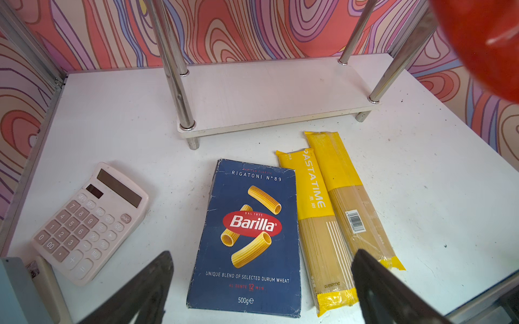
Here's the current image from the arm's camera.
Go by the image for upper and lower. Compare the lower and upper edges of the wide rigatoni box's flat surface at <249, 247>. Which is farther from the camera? Upper
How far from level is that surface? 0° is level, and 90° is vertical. 3 degrees
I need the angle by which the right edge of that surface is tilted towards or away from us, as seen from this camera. 5 degrees away
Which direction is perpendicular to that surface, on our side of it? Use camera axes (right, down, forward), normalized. [0.14, -0.56, -0.82]
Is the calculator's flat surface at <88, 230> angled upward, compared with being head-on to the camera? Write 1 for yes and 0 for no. 1
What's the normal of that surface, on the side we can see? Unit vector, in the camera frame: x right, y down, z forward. [0.05, -0.41, -0.91]
